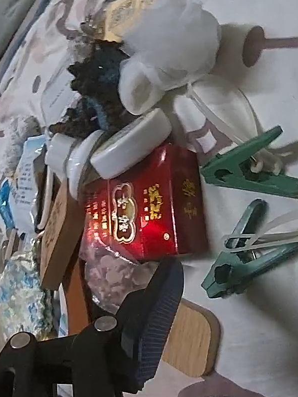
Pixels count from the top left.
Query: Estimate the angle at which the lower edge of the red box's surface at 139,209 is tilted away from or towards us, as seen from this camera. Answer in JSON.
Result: {"direction": "towards", "degrees": 9}
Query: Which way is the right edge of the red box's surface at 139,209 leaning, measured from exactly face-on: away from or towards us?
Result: Towards.
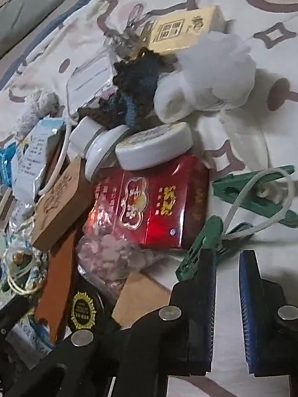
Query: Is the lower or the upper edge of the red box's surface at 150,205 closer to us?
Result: The lower edge.
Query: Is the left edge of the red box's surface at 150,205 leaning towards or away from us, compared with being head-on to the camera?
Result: Away.
